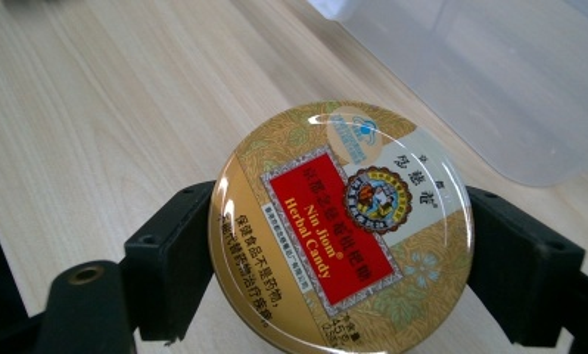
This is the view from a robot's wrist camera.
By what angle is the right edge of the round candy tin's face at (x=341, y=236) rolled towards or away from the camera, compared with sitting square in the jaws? towards by 2°
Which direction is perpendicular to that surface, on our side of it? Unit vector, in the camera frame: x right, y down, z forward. [-0.05, -0.28, -0.96]
